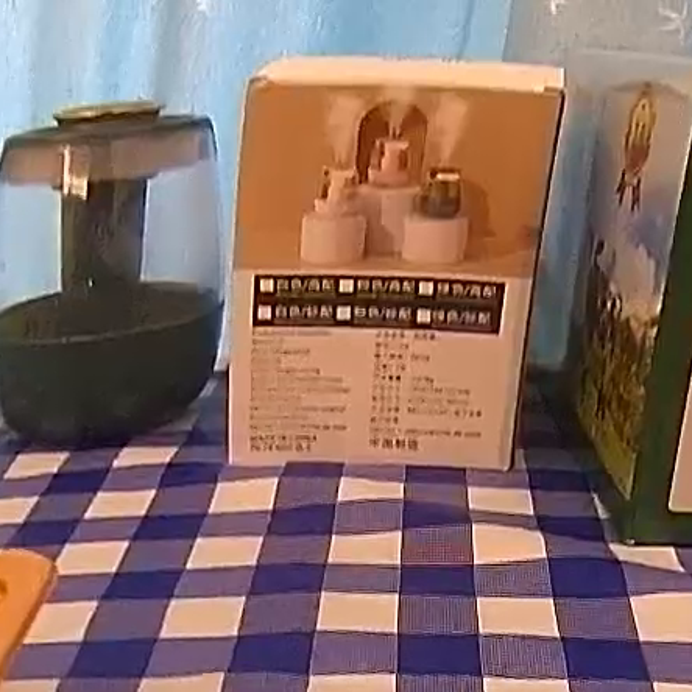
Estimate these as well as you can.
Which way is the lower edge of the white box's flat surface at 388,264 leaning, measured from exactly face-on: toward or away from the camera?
away

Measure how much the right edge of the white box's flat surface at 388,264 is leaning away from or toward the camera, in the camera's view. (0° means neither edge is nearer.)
7° toward

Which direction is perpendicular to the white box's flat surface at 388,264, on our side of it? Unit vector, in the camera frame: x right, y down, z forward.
(-0.15, 0.24, -0.96)

